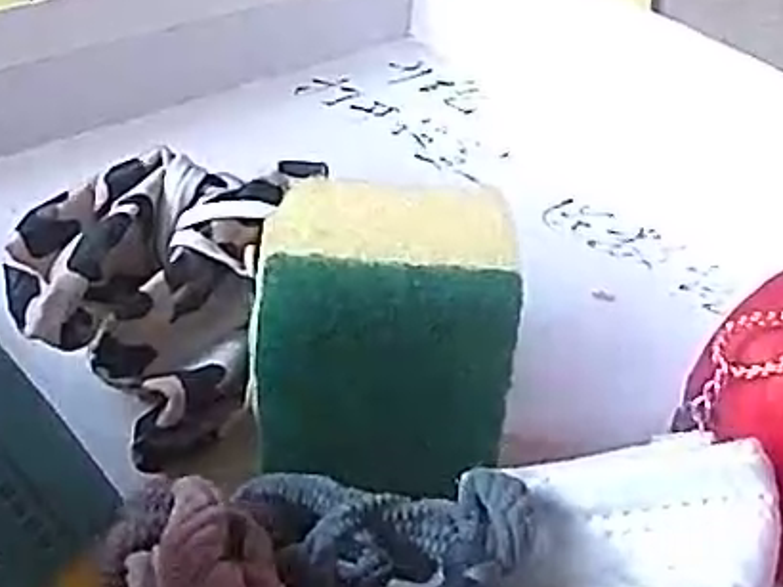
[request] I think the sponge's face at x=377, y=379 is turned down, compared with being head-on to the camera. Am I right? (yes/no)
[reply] yes
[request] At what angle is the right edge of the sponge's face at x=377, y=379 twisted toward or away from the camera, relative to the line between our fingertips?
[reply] 3 degrees toward the camera
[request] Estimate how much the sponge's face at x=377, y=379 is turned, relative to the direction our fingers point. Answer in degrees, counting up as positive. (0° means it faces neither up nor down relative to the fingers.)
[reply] -3
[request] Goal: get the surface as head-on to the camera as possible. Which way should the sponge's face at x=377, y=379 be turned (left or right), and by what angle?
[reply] turn it 5 degrees right
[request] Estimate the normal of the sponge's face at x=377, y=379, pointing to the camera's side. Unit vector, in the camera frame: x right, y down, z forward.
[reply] [-0.07, 0.54, -0.84]
